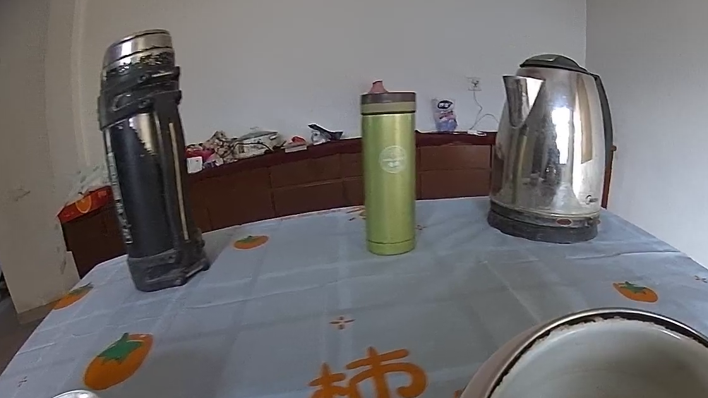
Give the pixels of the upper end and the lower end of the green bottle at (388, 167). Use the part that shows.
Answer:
(387, 81) and (392, 254)
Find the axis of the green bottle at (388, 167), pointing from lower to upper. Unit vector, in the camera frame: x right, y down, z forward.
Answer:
(-0.08, -0.98, -0.20)
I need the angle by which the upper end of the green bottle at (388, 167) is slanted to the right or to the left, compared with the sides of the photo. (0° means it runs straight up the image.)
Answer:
Left by 2°.
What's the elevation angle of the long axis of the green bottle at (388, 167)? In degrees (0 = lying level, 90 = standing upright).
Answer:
88°.
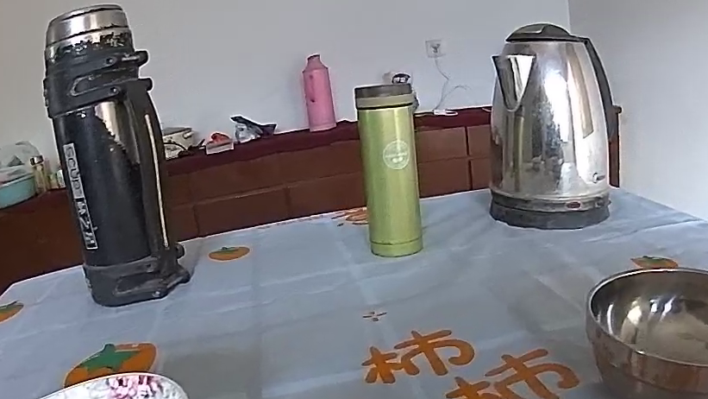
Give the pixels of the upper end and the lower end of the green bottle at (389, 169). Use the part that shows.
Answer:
(381, 84) and (398, 256)
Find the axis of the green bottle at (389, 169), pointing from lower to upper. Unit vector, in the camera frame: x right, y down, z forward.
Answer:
(-0.12, -0.98, -0.18)
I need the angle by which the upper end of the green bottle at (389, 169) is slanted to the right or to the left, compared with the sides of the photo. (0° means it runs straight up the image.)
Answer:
Left by 6°.
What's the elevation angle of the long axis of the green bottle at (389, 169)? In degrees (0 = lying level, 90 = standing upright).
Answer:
88°.
